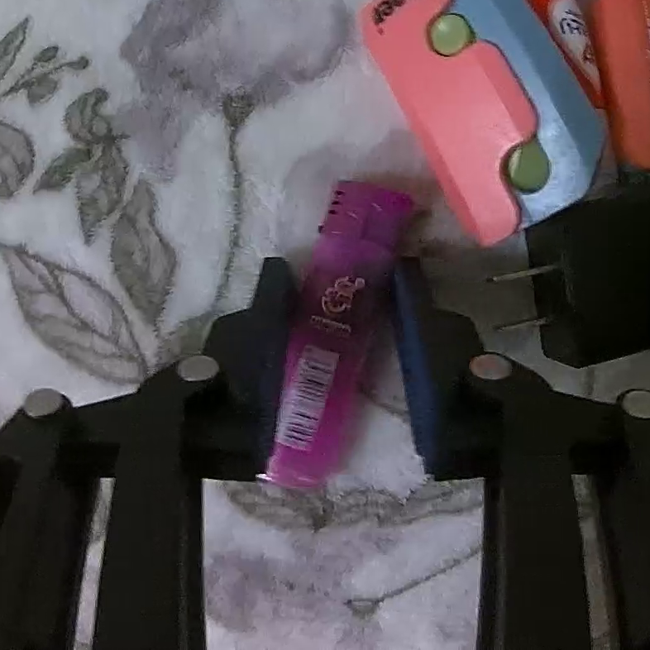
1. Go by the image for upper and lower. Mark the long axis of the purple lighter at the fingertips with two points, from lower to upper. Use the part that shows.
(297, 489) and (367, 183)
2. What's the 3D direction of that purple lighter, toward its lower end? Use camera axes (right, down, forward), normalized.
[-0.22, 0.97, 0.12]
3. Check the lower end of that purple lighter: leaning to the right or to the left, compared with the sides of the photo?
to the left
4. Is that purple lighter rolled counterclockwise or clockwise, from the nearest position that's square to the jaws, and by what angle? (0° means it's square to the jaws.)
clockwise by 14 degrees
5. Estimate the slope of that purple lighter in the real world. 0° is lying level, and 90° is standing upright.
1 degree
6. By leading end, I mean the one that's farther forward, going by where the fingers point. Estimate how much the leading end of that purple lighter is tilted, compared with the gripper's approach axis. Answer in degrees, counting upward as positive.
61
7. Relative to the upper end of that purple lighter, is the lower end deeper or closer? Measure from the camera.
deeper
